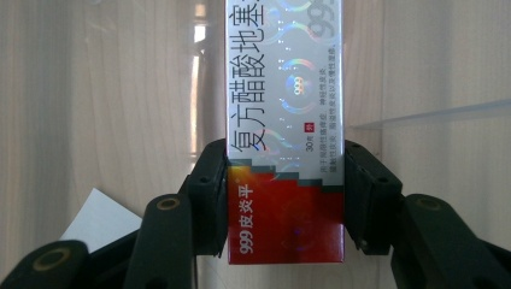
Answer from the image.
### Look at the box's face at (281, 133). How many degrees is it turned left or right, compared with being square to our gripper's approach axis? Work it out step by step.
Normal (right, down, forward): [0.00, 0.03, -1.00]
Fingers: [0.00, -0.30, 0.95]
Result: 0 degrees

